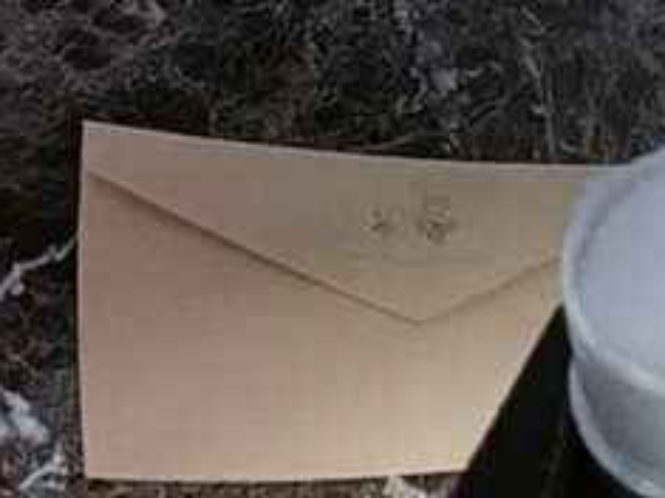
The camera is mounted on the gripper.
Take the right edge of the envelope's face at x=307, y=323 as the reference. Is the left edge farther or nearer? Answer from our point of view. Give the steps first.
Normal (right, down, forward): (0.27, -0.19, -0.94)
Result: Nearer
